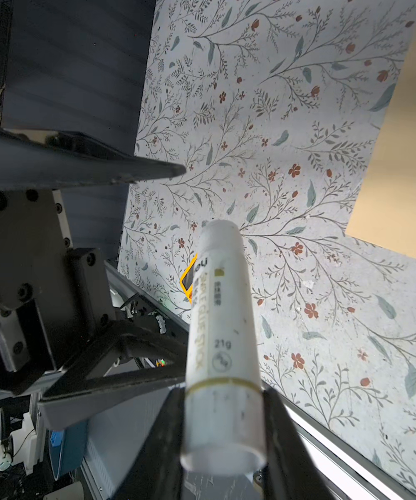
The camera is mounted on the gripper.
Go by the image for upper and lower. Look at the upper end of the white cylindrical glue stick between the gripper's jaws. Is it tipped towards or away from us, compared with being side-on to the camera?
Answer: away from us
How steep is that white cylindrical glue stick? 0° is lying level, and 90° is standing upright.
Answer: 30°
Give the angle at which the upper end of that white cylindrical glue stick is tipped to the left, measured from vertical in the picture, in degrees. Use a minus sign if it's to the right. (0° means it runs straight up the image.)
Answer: 2
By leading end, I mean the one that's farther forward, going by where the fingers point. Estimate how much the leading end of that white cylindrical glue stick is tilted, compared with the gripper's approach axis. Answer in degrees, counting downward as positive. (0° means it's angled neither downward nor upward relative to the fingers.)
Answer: -12
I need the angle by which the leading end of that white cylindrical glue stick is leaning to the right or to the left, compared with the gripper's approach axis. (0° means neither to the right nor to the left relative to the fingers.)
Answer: 2° to the left
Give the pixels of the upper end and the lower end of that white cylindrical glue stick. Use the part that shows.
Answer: (218, 220) and (226, 475)
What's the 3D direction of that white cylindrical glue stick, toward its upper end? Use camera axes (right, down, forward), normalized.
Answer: x=0.01, y=-0.64, z=0.77
